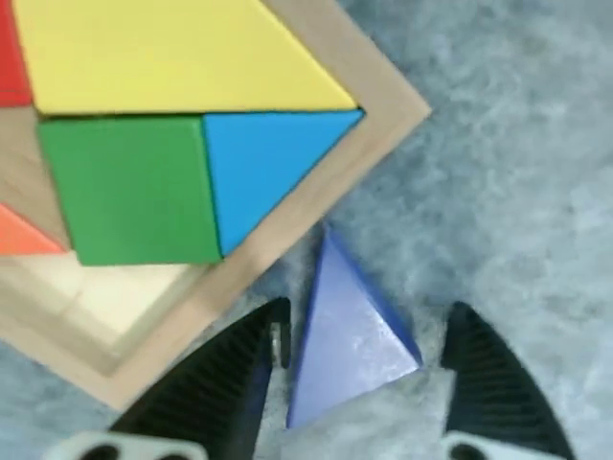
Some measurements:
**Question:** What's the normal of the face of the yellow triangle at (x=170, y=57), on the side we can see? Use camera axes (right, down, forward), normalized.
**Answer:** [-0.02, 0.37, -0.93]

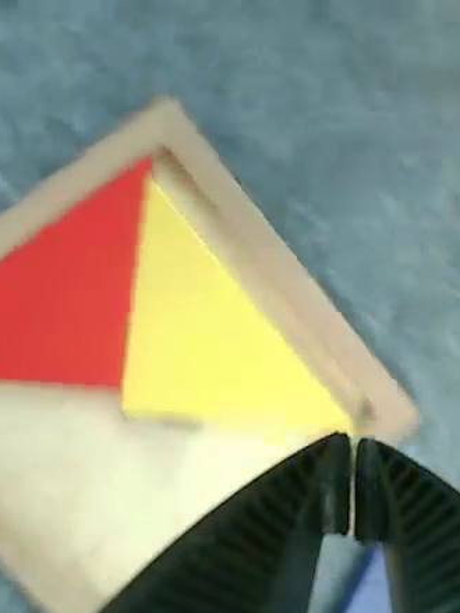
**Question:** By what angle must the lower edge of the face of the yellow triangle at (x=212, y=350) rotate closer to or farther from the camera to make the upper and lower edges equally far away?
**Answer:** Turn it 5 degrees closer to the camera

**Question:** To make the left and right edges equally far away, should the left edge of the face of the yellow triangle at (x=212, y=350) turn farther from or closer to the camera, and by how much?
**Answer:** Turn it 7 degrees closer to the camera

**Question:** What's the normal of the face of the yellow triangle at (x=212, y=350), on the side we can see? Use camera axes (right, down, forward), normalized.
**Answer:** [-0.10, 0.02, -1.00]

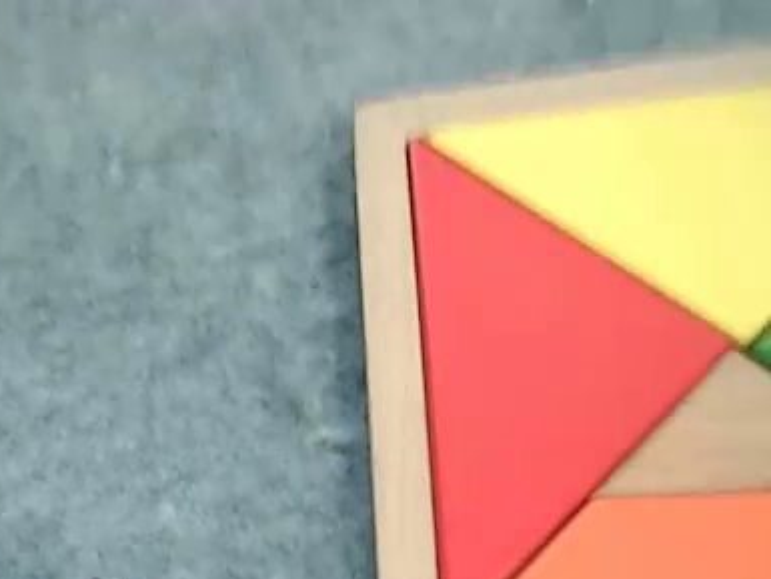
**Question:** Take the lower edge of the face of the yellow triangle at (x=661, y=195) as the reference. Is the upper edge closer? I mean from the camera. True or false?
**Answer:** False

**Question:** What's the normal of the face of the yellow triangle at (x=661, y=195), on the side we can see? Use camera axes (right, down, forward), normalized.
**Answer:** [0.00, -0.49, -0.87]

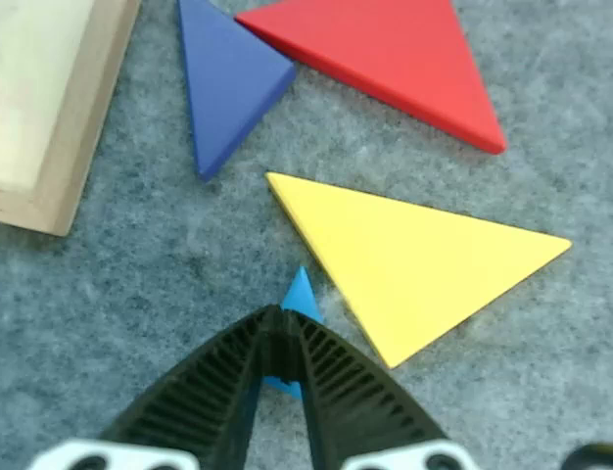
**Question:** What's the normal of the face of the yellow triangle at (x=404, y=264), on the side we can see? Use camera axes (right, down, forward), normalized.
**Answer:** [0.03, -0.16, -0.99]

